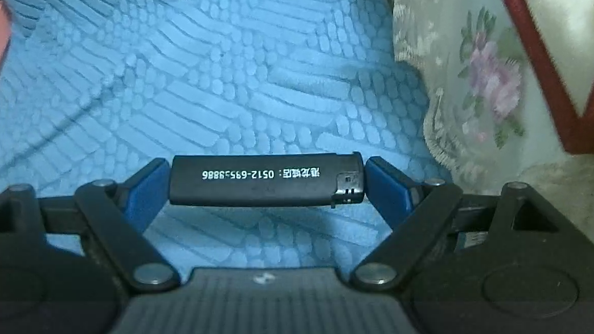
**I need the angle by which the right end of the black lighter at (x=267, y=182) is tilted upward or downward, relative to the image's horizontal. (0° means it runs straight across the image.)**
upward by 2 degrees

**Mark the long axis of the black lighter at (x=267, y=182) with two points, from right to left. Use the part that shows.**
(x=366, y=176) and (x=168, y=182)

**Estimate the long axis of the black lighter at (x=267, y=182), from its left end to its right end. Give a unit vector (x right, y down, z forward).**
x=1.00, y=-0.04, z=0.05

